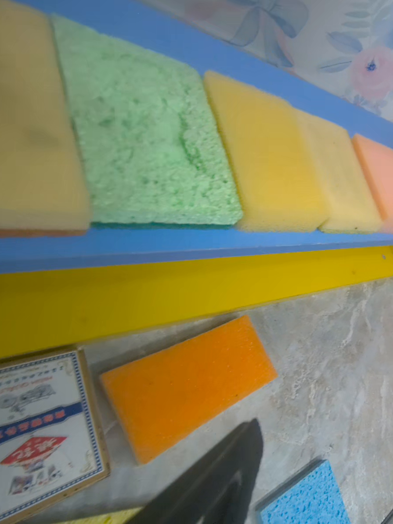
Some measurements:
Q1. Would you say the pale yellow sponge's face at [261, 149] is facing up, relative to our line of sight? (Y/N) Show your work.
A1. Normal (right, down, forward): [0.24, -0.43, -0.87]
Result: Y

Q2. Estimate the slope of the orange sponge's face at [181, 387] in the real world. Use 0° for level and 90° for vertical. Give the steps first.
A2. Normal (right, down, forward): [0.27, -0.44, -0.86]
Up: [0.25, -0.46, -0.85]
Result: 1°

